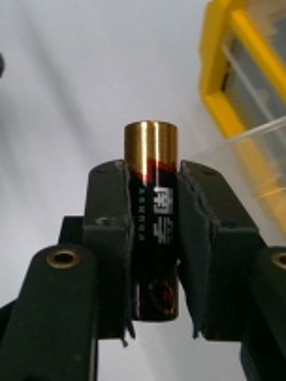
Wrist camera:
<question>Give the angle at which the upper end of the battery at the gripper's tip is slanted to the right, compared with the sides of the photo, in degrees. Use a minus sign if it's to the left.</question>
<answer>-1</answer>
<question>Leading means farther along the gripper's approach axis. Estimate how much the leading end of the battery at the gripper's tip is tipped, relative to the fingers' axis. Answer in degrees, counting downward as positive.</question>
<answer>-51</answer>
